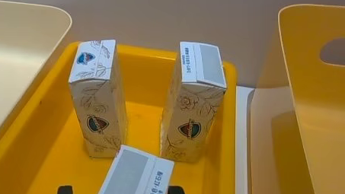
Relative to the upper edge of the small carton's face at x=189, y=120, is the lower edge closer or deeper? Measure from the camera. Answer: deeper
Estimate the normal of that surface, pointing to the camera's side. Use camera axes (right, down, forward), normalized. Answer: (-0.03, 0.63, -0.78)
